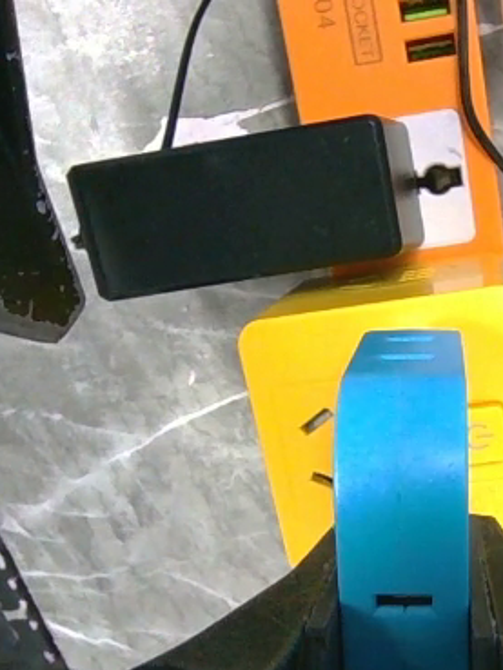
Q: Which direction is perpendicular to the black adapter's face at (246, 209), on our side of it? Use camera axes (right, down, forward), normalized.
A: x=-0.29, y=0.16, z=-0.94
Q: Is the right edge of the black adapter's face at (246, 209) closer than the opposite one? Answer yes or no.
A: yes
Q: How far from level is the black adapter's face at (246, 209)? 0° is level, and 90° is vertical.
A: 1°
